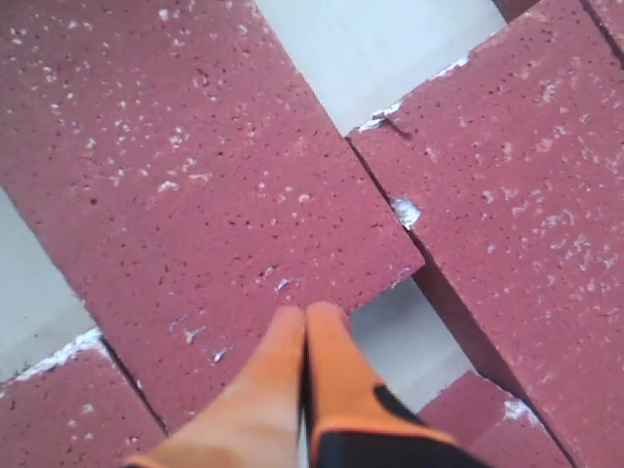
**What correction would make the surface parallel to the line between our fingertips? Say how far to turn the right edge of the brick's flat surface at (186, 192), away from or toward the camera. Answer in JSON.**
{"turn": "toward", "degrees": 5}

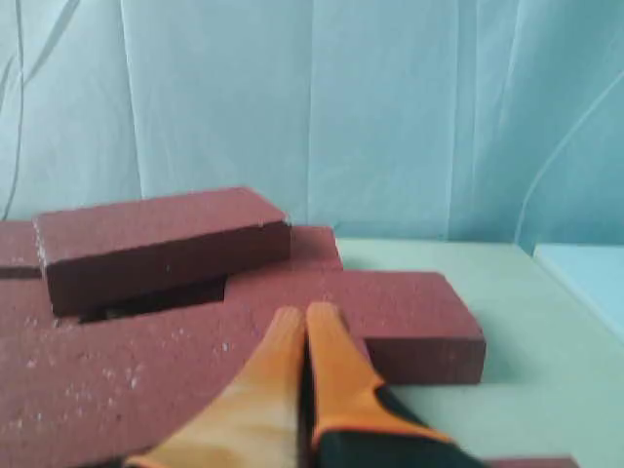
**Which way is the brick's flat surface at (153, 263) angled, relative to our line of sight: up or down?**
down

